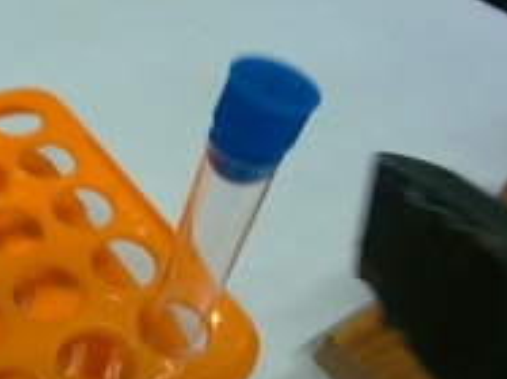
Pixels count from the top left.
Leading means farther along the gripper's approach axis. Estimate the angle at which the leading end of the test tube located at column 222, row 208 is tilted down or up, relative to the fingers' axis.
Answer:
66 degrees down
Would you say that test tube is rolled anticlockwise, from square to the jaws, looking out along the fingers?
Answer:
no
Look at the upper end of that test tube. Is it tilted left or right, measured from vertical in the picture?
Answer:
right
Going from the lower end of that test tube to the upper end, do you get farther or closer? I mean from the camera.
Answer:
closer
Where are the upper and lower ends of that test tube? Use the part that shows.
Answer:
column 281, row 62 and column 162, row 354
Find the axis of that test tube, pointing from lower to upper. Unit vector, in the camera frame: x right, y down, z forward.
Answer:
[0.31, -0.72, -0.62]
